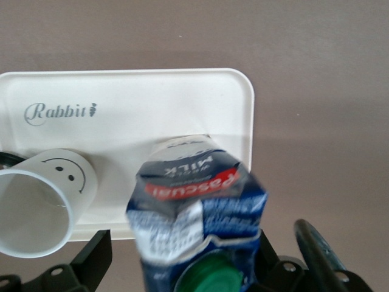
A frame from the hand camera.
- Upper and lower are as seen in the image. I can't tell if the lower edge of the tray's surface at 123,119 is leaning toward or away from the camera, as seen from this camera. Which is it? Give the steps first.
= Normal (right, down, forward): x=0.05, y=0.25, z=-0.97
Result: Away
